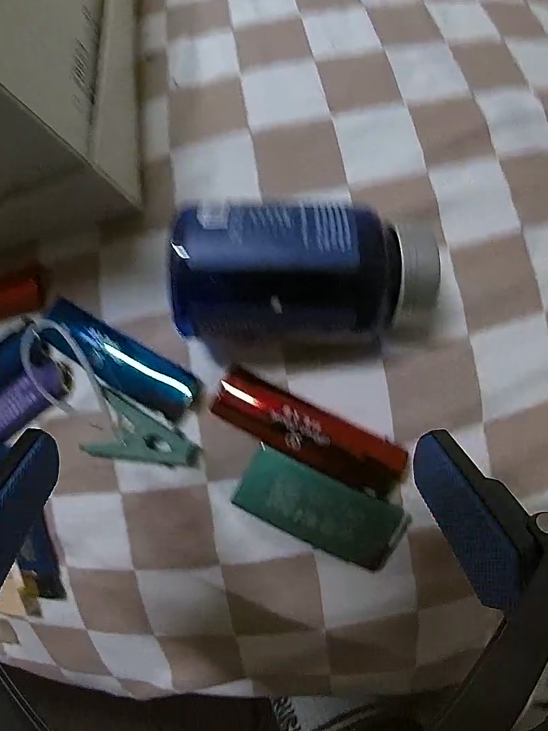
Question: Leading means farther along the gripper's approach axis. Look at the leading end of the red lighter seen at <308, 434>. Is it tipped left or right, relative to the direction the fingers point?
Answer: Left

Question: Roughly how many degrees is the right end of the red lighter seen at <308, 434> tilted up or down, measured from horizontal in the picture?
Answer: 27 degrees down

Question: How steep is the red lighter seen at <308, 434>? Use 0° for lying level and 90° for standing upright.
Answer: 1 degree

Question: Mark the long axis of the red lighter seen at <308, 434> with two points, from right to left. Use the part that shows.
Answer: <401, 478> and <217, 386>

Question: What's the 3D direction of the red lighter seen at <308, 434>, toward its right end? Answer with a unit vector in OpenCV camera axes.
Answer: [0.89, 0.45, -0.12]

